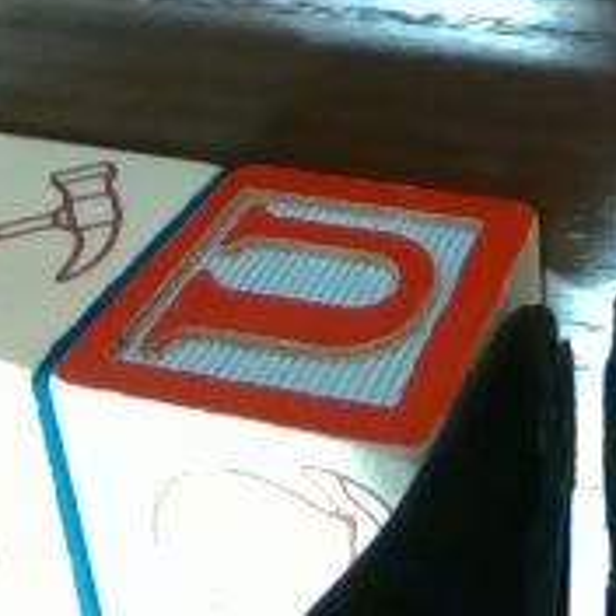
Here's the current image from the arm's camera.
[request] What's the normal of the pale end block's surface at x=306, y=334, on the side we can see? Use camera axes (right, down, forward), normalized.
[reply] (-0.16, -0.70, -0.70)
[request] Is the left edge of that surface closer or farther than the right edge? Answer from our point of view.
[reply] Farther
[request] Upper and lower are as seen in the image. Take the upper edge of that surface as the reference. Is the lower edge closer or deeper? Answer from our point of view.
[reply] Closer
